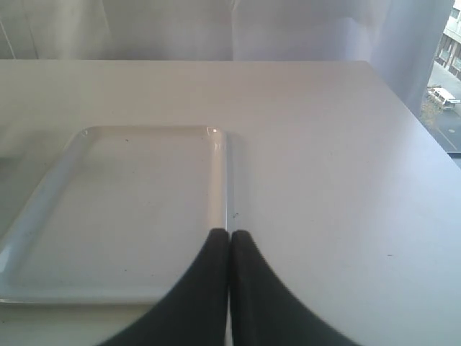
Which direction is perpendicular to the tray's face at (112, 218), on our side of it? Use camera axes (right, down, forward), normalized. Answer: (0.00, -0.78, -0.63)
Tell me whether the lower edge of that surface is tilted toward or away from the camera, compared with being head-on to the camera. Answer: toward the camera
